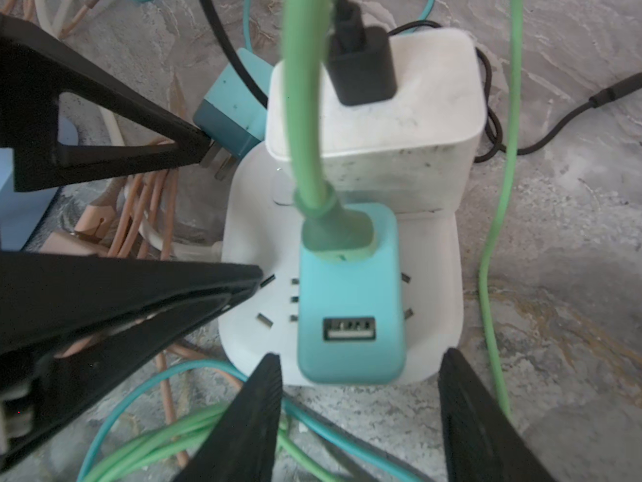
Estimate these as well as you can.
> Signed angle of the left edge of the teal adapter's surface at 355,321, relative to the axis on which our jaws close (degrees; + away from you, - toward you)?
9
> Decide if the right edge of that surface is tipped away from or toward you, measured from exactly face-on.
toward me
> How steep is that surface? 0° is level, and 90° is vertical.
3 degrees
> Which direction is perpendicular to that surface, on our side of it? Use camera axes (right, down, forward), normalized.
(-0.24, -0.15, -0.96)
